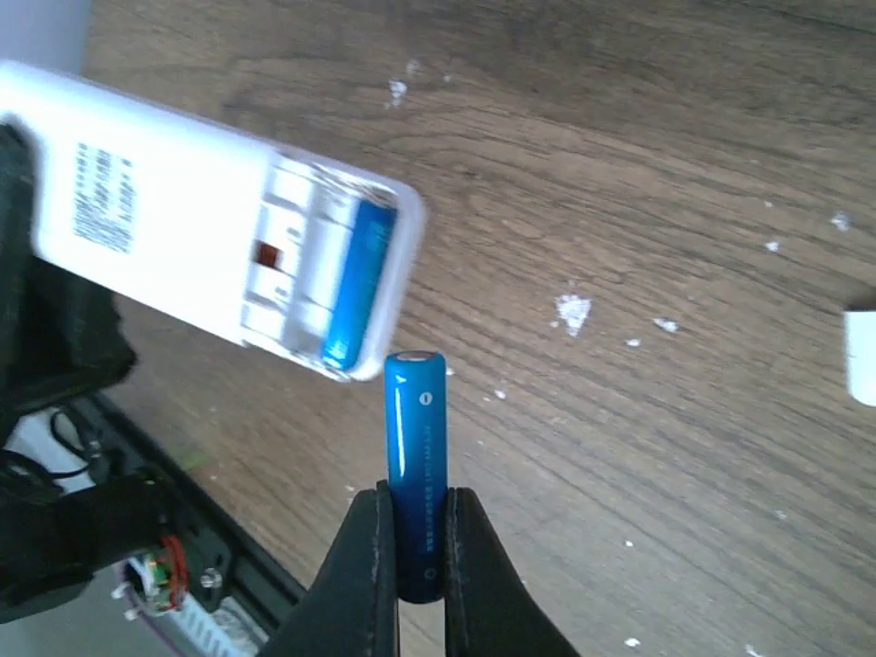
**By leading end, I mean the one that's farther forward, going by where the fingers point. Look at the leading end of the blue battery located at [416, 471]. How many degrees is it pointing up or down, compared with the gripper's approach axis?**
Up by 72 deg.

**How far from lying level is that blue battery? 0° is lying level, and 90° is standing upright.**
4 deg.

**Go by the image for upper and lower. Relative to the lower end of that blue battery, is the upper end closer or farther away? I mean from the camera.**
Closer.

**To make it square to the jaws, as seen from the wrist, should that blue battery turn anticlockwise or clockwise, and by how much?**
Turn it clockwise by 3 deg.

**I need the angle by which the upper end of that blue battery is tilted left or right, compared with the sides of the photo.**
Left by 3 deg.

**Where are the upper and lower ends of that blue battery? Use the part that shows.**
[409, 352] and [424, 602]

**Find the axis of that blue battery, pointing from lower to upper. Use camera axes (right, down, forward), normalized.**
(-0.05, -0.99, -0.12)

